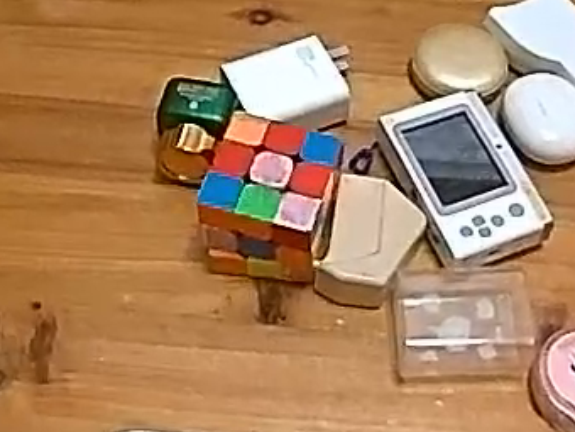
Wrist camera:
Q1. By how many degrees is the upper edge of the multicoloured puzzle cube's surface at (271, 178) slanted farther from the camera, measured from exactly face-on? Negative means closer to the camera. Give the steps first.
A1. Normal (right, down, forward): x=0.03, y=-0.53, z=-0.85
Result: 34

